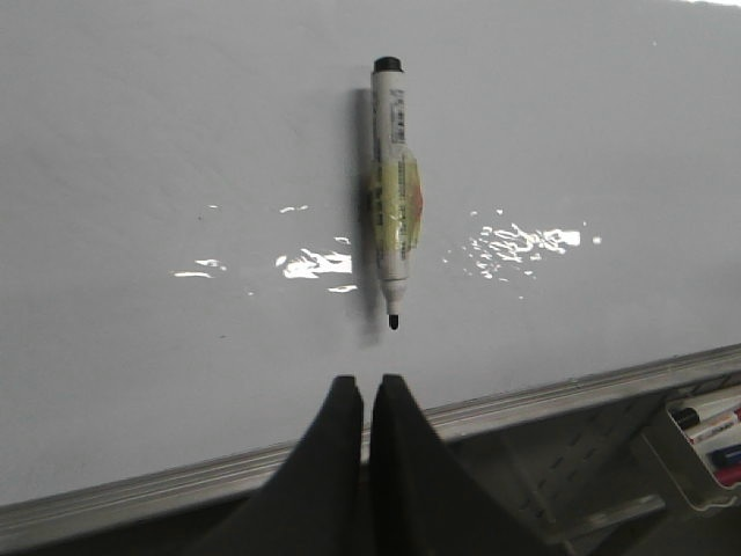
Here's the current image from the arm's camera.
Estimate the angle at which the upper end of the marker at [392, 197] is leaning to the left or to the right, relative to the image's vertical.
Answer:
To the left by 2 degrees.
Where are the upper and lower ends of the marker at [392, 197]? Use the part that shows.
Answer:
[388, 57] and [396, 329]
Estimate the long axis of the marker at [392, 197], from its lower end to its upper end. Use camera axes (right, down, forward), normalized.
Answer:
[-0.04, -0.99, -0.15]
